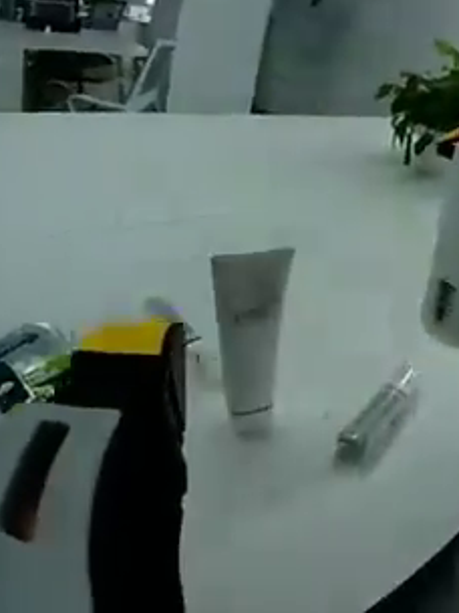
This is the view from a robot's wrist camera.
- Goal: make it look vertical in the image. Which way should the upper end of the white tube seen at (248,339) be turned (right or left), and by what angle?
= Turn it 1° left
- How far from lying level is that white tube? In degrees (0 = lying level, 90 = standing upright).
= 88°
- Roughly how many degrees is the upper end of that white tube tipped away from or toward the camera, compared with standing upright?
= 1° away from the camera
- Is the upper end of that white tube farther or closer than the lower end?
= Closer
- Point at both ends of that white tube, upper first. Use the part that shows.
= (253,244) and (249,433)
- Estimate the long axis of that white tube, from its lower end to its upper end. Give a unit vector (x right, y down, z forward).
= x=0.03, y=-0.79, z=-0.61
